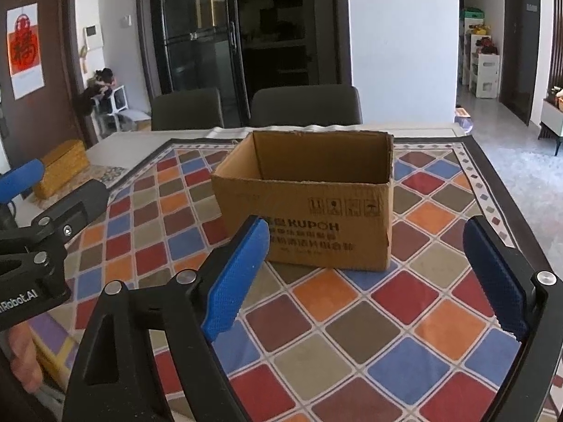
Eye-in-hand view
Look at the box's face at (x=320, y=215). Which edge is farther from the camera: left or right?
Left

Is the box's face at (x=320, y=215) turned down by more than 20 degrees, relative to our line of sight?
Yes

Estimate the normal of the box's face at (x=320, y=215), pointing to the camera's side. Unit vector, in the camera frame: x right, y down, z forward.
x=-0.33, y=0.64, z=-0.70

